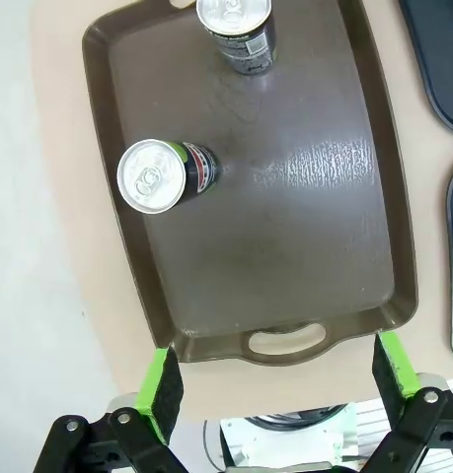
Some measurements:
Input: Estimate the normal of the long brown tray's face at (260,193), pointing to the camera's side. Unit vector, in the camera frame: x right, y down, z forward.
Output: [-0.15, 0.22, -0.96]
